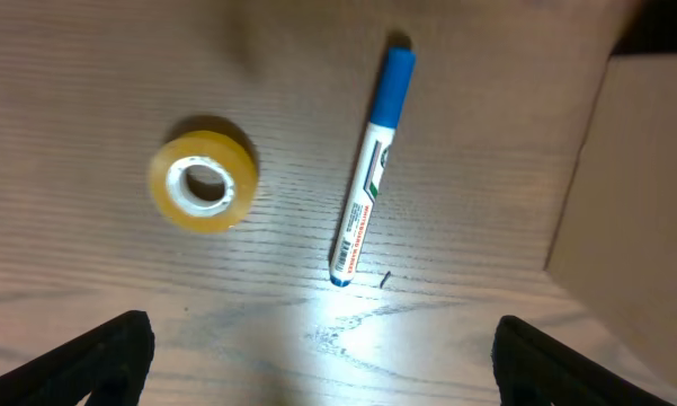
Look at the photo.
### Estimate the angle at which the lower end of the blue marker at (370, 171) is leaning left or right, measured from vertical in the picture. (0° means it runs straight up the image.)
Left by 16 degrees

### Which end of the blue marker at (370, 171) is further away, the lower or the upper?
The lower end

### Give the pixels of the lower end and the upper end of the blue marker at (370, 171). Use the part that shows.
(336, 285) and (405, 49)

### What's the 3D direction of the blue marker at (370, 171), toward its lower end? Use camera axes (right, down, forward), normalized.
[-0.25, 0.92, 0.32]

